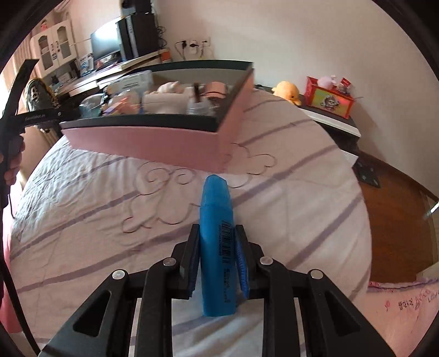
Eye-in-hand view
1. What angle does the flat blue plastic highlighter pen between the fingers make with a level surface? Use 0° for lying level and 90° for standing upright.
7°
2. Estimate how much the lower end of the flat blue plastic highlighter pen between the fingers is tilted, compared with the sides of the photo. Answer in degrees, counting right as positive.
4
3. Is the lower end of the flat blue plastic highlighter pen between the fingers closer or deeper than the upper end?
Closer
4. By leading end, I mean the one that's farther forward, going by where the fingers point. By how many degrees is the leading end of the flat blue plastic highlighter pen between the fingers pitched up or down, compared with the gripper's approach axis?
45° up
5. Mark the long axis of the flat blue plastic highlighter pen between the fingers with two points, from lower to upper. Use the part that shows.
(x=222, y=316) and (x=213, y=174)
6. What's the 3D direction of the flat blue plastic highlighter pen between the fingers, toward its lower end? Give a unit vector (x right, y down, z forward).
x=0.07, y=0.84, z=-0.54
